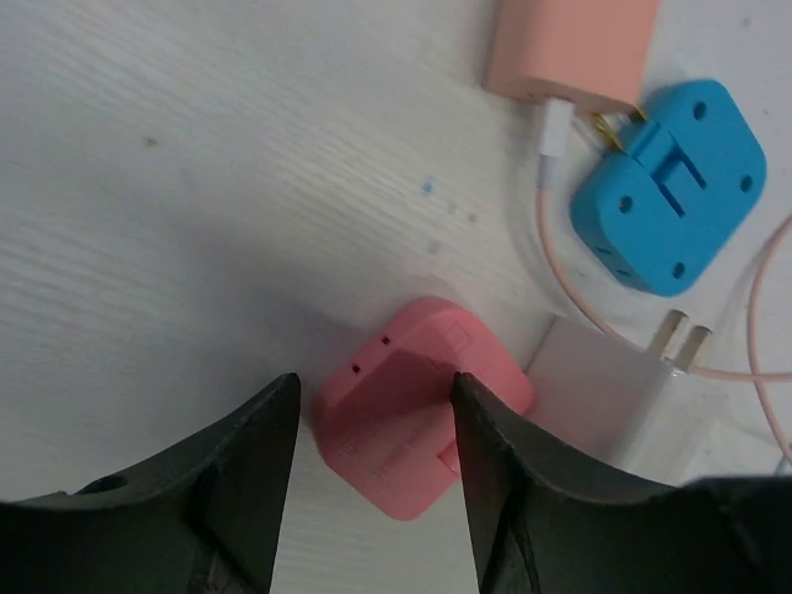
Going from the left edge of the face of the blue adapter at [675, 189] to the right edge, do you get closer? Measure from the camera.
no
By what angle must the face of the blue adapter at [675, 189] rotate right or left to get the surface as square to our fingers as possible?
turn it 20° left
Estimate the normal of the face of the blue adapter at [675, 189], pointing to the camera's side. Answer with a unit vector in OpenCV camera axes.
(0.28, 0.22, -0.93)
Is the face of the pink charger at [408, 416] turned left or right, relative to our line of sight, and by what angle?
20° right
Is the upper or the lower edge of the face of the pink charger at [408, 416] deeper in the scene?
the lower edge
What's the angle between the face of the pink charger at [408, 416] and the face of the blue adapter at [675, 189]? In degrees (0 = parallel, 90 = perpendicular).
0°
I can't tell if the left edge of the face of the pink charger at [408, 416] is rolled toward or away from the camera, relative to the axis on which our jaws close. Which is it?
toward the camera
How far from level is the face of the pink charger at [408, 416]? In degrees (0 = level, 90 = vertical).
2°
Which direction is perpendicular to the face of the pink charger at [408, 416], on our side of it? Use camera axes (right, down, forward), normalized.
(0.28, 0.21, -0.94)
